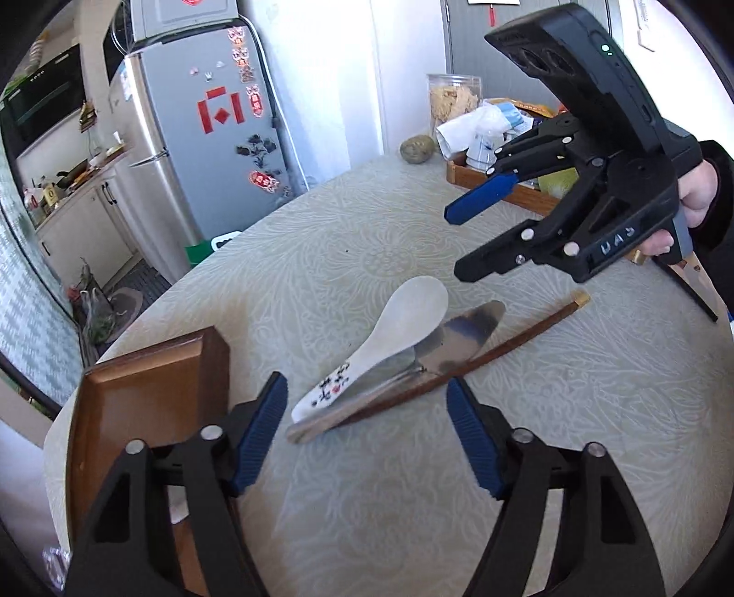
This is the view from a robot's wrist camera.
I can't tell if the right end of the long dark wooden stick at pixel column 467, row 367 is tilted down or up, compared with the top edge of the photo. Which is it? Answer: up
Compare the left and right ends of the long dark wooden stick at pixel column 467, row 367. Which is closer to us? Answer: the left end
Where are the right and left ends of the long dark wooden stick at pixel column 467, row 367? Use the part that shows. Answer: column 589, row 295 and column 336, row 423
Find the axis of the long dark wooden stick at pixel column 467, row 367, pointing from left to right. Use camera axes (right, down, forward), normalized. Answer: [0.93, -0.34, 0.14]
